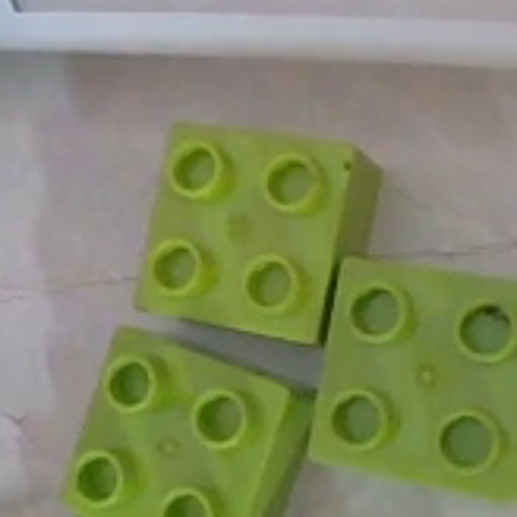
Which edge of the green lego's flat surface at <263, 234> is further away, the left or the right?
left
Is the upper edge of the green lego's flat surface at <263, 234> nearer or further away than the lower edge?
further away
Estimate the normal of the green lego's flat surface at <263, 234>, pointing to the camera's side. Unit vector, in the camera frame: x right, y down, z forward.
(-0.32, -0.16, -0.93)
